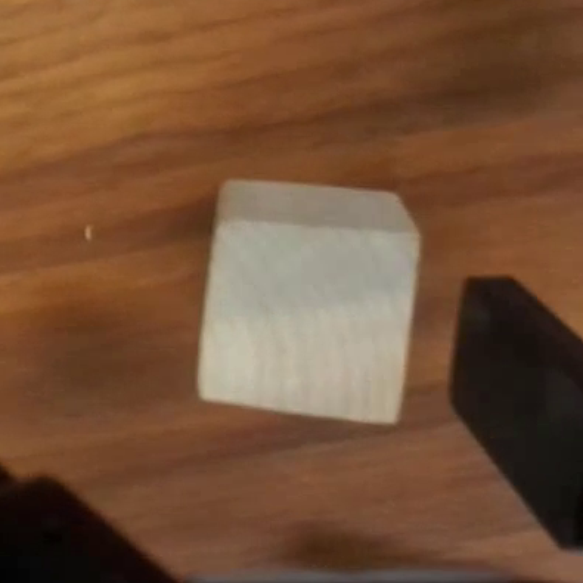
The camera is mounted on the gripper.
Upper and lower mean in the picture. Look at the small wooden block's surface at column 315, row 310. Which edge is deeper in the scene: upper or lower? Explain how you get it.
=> Normal (right, down, forward): x=0.05, y=0.30, z=-0.95
Result: Lower.
